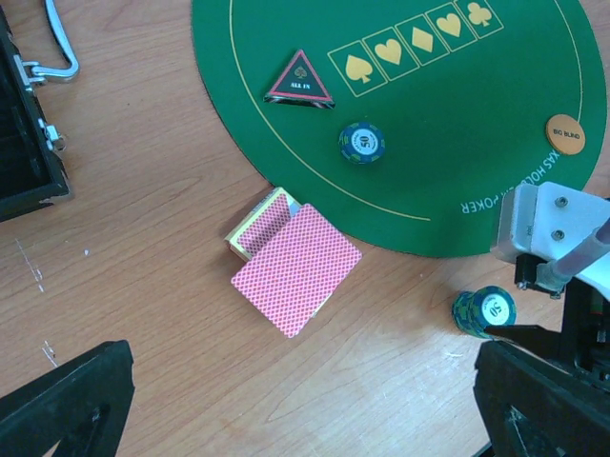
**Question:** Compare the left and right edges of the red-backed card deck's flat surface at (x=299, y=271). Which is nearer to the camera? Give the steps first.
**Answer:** Normal (right, down, forward): [0.23, -0.21, -0.95]
Result: Left

